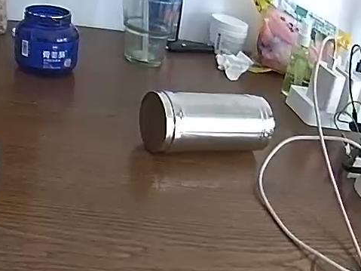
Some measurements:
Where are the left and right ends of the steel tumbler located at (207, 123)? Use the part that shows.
(138, 124) and (275, 123)
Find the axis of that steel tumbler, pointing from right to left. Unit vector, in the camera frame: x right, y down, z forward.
[-0.87, 0.03, -0.49]
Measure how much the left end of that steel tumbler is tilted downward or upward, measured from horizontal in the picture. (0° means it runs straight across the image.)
0 degrees
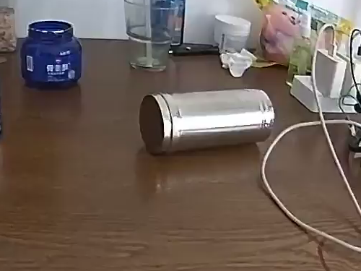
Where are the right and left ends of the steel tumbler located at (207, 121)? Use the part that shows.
(275, 115) and (139, 127)
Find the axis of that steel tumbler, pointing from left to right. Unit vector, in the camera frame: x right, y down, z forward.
[0.88, -0.09, 0.46]
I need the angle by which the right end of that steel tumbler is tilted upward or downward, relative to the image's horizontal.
Up by 5 degrees
